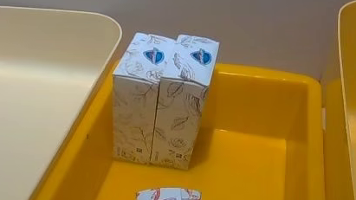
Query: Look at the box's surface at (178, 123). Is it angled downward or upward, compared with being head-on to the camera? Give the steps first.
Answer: Normal (right, down, forward): [-0.17, 0.61, -0.77]
Result: Down
